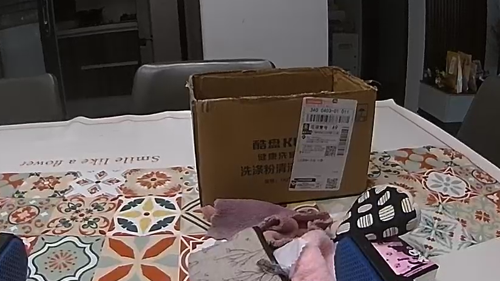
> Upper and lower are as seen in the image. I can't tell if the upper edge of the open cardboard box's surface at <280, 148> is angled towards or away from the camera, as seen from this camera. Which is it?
Towards the camera.
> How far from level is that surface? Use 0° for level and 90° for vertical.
89 deg.
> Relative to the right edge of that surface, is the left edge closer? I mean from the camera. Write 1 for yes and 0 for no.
1
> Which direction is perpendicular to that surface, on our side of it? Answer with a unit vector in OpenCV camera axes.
x=0.16, y=0.39, z=-0.91
